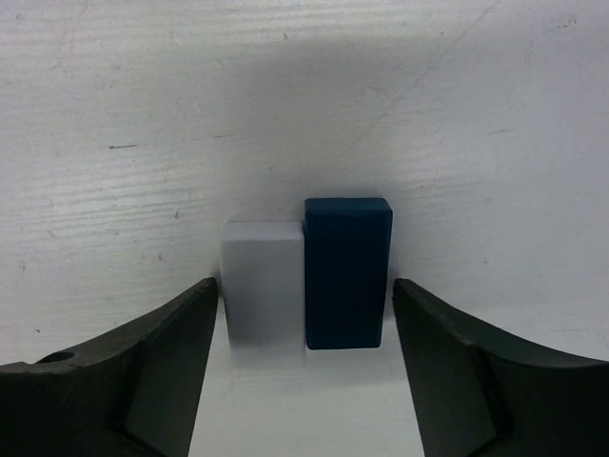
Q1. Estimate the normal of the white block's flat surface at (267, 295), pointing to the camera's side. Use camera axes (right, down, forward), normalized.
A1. [0.00, 0.39, -0.92]

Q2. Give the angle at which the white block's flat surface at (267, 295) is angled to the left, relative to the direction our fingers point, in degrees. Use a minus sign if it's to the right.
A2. -1

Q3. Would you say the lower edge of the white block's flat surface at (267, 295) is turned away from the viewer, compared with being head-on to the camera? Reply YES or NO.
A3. YES

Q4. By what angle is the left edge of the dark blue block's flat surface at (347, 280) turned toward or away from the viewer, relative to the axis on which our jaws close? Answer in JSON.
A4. {"direction": "toward", "degrees": 2}

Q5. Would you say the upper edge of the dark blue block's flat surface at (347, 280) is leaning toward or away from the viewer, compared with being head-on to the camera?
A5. toward

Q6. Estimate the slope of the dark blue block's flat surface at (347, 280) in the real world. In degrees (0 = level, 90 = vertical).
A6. 1°

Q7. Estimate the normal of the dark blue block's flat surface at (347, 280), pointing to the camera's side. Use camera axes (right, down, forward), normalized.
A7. [0.02, 0.39, -0.92]

